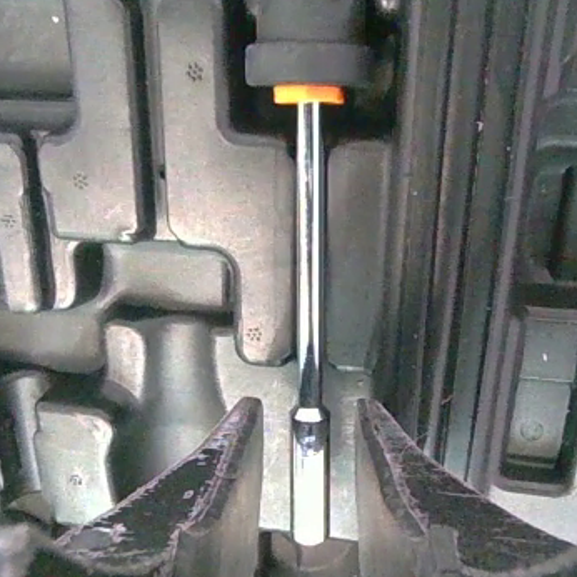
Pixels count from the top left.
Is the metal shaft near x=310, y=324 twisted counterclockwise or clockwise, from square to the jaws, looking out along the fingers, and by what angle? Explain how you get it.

Ends: upper x=311, y=102; lower x=309, y=544
Axis, lower to upper (right, down, forward): [0.00, -0.96, -0.27]
Fingers: [0.02, -0.73, 0.68]
Result: 0 degrees

